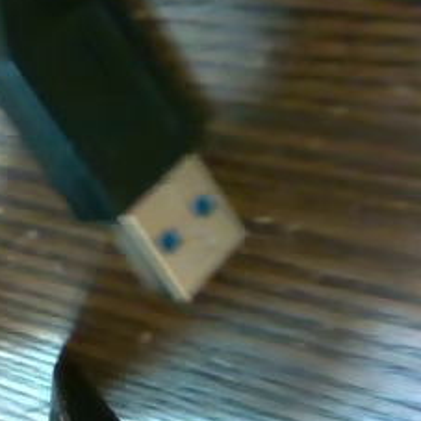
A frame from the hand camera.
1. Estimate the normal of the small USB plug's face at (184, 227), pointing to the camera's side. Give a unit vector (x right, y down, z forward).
x=0.52, y=0.23, z=-0.82
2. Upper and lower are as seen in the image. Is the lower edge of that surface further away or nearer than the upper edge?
further away
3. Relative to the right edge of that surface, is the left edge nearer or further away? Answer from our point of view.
nearer
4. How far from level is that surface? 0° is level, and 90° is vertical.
41°
